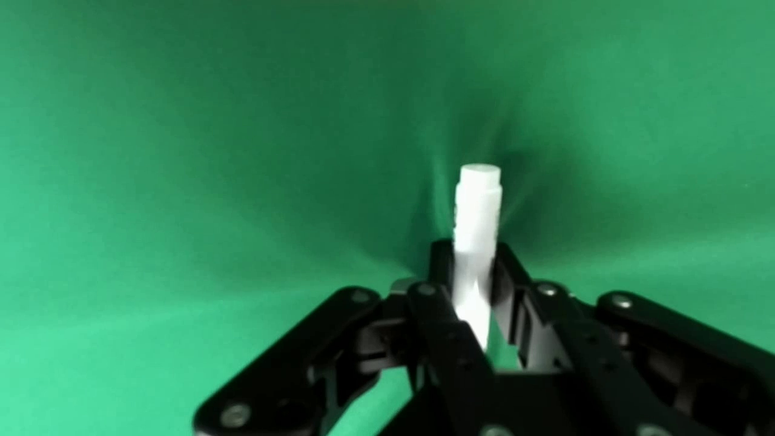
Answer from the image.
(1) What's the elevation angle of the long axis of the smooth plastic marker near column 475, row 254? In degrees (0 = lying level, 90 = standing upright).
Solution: 0 degrees
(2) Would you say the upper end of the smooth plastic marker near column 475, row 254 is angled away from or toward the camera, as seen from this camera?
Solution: toward
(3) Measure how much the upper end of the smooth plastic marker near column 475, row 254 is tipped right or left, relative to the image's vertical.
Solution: right by 3 degrees
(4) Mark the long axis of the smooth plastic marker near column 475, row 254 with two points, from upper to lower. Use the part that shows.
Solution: column 480, row 163 and column 471, row 348
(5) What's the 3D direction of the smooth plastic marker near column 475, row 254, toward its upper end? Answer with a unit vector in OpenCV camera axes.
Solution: x=-0.02, y=-0.95, z=-0.31
